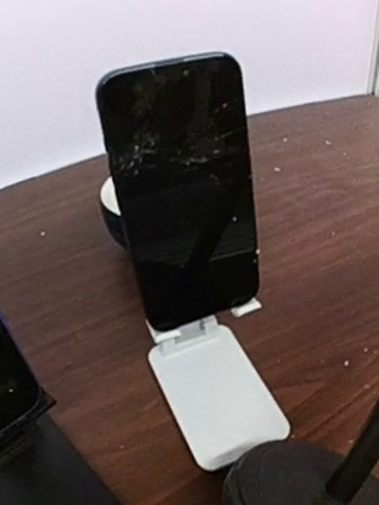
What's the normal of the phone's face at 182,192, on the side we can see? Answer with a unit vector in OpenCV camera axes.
[0.35, 0.40, -0.85]

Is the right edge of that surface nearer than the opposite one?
no

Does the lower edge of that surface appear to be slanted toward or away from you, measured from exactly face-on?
away

